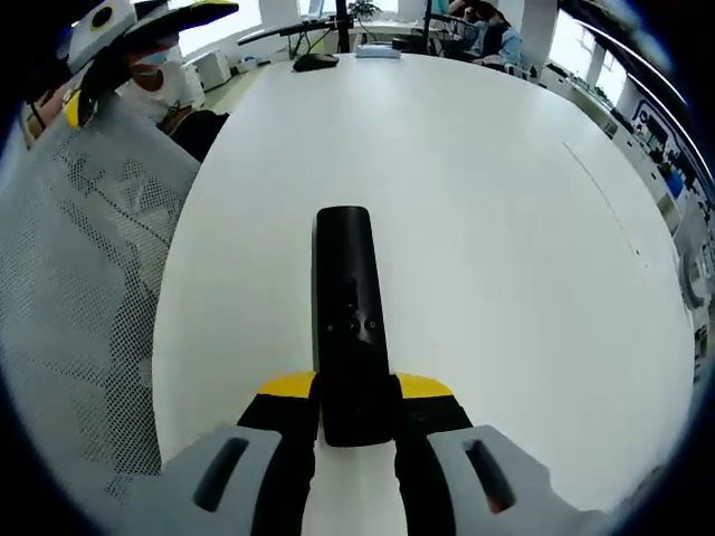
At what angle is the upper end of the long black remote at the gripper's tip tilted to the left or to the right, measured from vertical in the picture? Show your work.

Ends: upper 340,207; lower 359,445
Result: to the left by 4°

